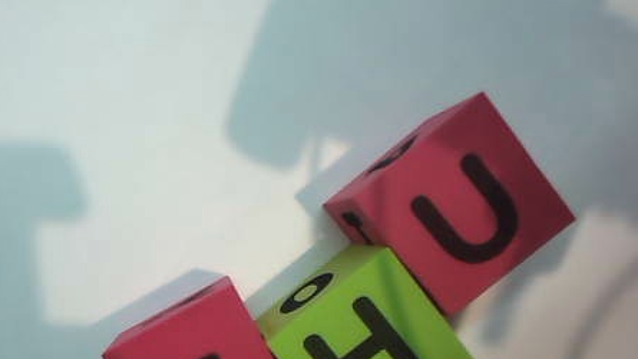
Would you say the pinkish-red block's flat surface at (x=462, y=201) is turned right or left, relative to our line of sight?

right

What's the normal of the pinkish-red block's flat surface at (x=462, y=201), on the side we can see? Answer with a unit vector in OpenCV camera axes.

(0.16, -0.08, -0.98)

